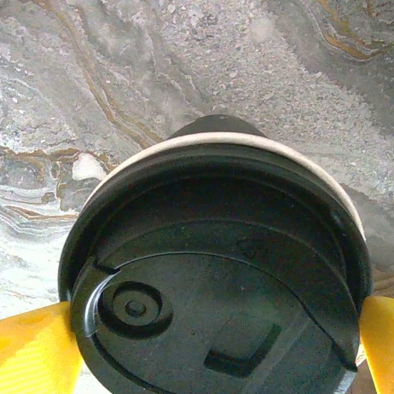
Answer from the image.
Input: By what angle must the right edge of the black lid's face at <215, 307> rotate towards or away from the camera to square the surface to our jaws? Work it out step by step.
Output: Normal (right, down, forward): [-0.10, 0.39, -0.91]
Line between the fingertips: [1.00, -0.02, -0.08]
Result: Turn it away from the camera by 2°
